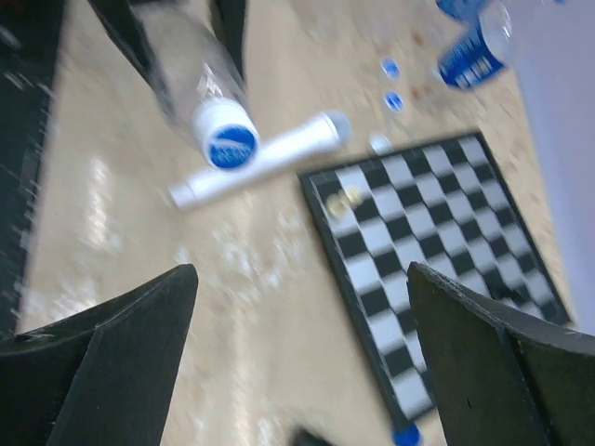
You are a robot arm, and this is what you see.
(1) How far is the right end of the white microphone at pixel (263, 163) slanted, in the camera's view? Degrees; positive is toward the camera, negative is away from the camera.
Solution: -19
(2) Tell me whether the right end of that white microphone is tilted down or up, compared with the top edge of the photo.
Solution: Up
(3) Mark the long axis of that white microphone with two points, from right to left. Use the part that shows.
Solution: (349, 121) and (175, 205)
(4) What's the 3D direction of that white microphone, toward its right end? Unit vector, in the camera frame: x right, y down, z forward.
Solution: (0.83, -0.46, 0.31)
